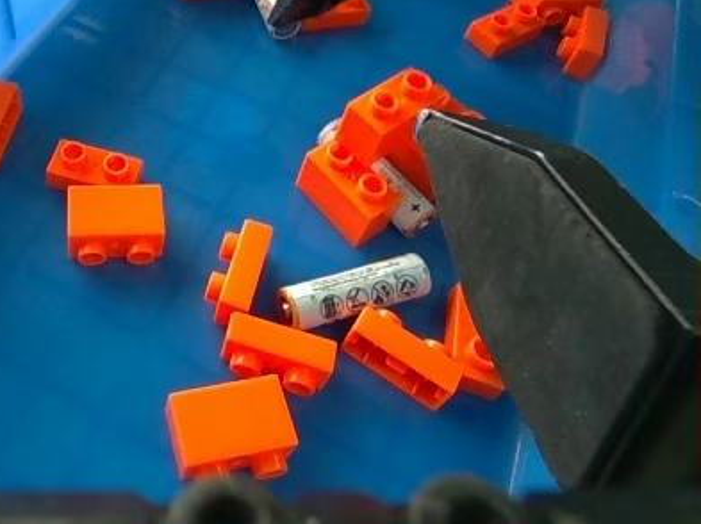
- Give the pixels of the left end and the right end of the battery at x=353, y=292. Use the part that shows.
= x=281, y=313 and x=427, y=269
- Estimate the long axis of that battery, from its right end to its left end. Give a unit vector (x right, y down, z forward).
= [-0.88, 0.28, -0.39]
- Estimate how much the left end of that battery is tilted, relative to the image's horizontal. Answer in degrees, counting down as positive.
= 17
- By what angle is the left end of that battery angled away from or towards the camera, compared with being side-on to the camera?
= towards by 23 degrees
